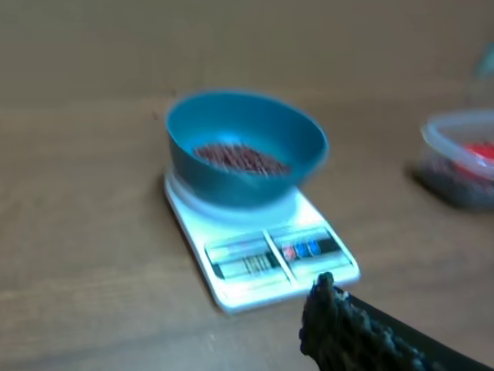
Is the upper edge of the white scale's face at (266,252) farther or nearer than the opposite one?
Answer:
Farther.
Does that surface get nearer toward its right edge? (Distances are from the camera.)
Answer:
Nope.
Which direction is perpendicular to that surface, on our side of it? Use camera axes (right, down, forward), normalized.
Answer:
(0.26, -0.69, -0.68)
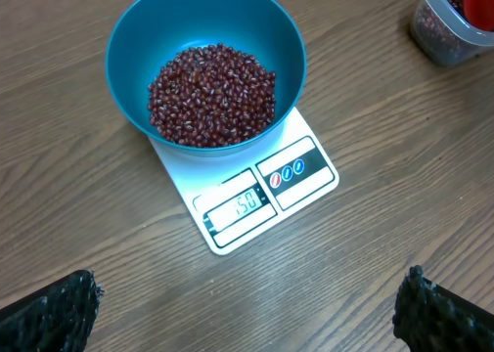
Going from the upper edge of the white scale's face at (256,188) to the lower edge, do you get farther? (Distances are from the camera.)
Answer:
Nope.
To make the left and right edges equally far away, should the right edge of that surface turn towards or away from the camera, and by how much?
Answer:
Turn it towards the camera by 7°.
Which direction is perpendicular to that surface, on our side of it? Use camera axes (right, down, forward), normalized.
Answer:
(0.09, -0.18, -0.98)
